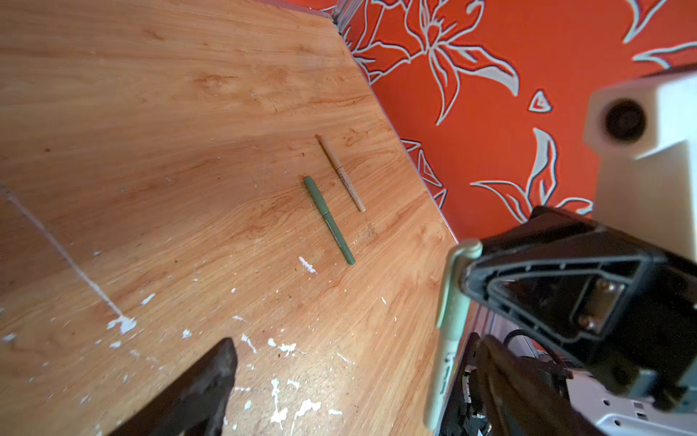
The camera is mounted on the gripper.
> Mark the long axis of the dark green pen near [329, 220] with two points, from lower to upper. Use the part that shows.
[353, 264] and [306, 176]
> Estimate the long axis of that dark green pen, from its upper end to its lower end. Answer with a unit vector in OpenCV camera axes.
[0.49, 0.87, 0.02]
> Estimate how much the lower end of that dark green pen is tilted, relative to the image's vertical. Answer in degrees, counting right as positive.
28
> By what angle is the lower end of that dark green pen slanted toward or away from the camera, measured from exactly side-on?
0°
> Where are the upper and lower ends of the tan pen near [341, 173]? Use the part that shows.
[318, 132] and [364, 211]
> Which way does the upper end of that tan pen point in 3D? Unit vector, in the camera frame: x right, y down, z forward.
[-0.53, -0.85, -0.05]
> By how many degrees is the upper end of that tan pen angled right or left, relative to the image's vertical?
left by 30°
